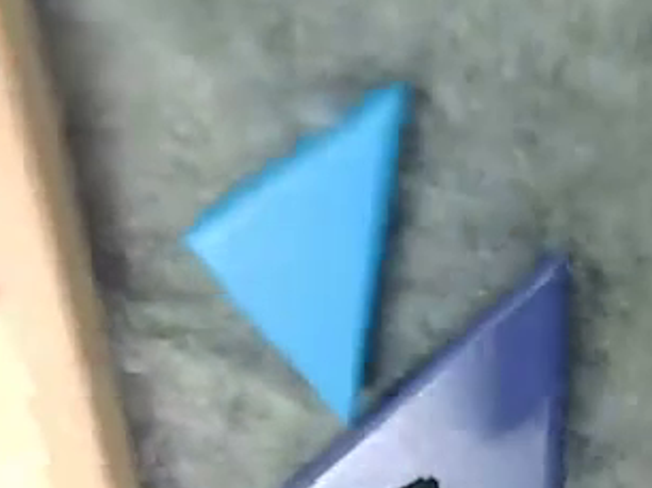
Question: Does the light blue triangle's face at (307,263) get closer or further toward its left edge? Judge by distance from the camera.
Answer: Further.

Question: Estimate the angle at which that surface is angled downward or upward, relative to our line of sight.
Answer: Downward by 26 degrees.

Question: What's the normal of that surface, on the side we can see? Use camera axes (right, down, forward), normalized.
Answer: [-0.20, 0.41, -0.89]

